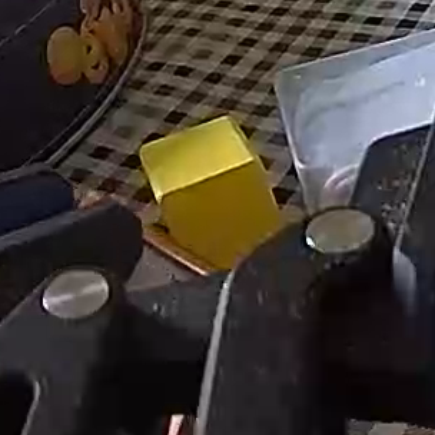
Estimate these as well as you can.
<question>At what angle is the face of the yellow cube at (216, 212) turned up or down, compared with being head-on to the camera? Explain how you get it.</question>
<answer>Normal (right, down, forward): x=0.25, y=0.51, z=-0.82
Result: down by 32 degrees</answer>
